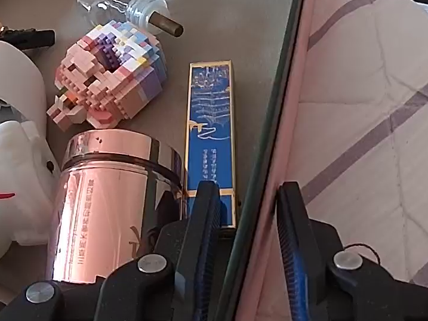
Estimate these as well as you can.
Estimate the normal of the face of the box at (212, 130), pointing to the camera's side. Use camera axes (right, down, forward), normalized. x=-0.09, y=-0.44, z=-0.89
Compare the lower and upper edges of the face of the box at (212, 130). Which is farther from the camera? upper
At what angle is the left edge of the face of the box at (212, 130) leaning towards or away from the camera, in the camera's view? away by 6 degrees
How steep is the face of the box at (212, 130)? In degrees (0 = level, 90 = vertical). 3 degrees
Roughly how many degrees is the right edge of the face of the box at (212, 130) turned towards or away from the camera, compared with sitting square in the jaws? towards by 1 degree
